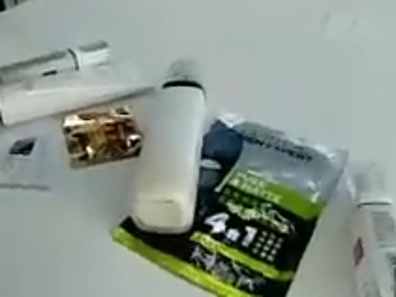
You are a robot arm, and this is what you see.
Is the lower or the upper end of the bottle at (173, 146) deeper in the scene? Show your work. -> Ends: upper (189, 60); lower (156, 231)
Axis, lower to upper (right, down, forward): [0.08, -0.69, 0.72]
Result: Upper.
